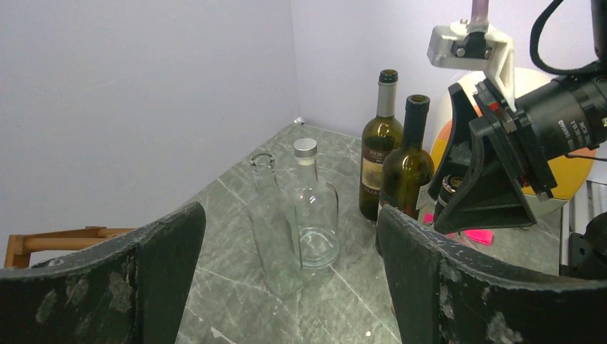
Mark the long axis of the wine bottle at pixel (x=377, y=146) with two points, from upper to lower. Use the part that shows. (x=393, y=69) and (x=363, y=218)
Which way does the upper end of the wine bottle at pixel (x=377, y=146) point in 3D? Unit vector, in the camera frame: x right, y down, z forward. [0.05, -0.85, -0.53]
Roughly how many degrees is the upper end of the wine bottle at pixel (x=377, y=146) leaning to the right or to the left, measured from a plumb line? To the right by 6°.
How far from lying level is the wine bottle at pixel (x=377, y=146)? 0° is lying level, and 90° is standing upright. 81°.
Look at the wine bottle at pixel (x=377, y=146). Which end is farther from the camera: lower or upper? The lower end.
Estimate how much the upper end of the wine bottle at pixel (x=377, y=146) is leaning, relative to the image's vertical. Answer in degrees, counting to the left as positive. -11
